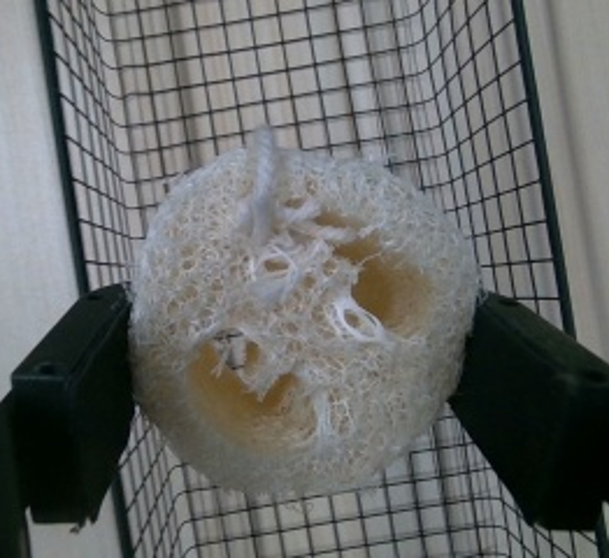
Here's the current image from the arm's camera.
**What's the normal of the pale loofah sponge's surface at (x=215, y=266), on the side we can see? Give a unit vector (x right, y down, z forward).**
[0.15, 0.23, -0.96]

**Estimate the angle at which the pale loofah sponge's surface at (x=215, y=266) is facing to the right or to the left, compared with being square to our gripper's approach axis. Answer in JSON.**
{"direction": "right", "degrees": 1}

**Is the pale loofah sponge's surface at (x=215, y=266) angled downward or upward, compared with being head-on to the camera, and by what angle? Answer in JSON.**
{"direction": "down", "degrees": 12}

